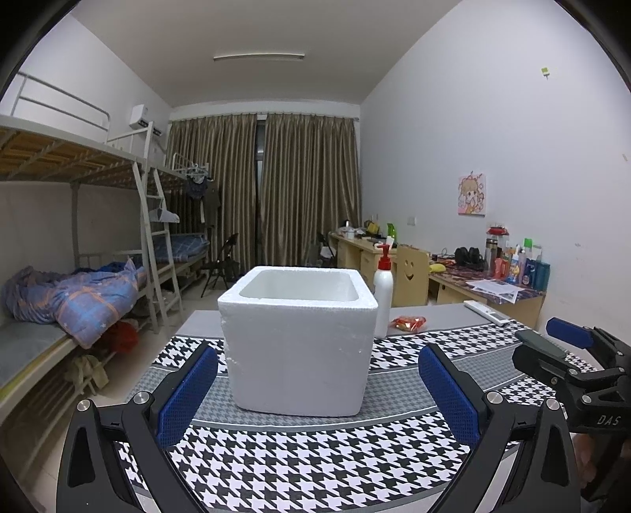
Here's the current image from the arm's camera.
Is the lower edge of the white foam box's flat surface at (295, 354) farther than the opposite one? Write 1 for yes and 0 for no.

1

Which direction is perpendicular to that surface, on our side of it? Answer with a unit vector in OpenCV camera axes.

(-0.02, 0.16, -0.99)

